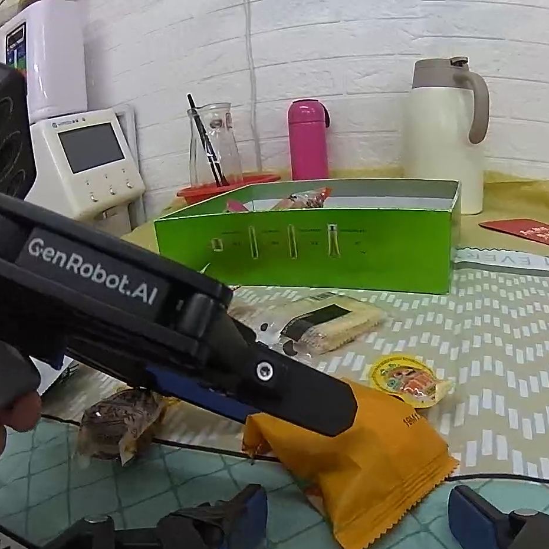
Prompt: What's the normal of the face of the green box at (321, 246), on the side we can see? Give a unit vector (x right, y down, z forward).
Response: [-0.41, 0.35, -0.84]

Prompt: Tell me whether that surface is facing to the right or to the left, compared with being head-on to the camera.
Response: left

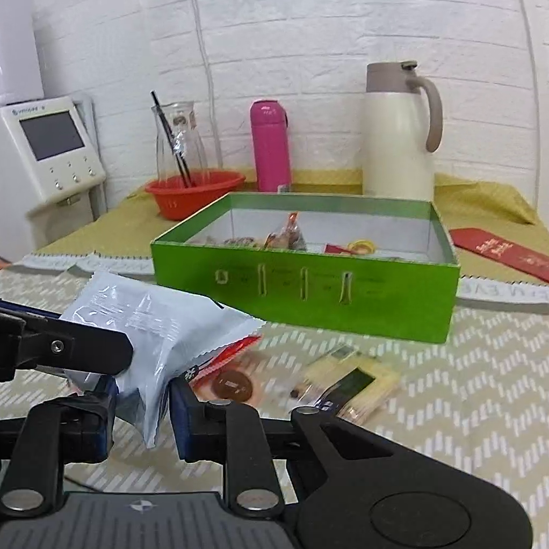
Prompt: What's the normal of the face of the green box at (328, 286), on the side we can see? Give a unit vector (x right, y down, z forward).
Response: [-0.28, 0.41, -0.87]

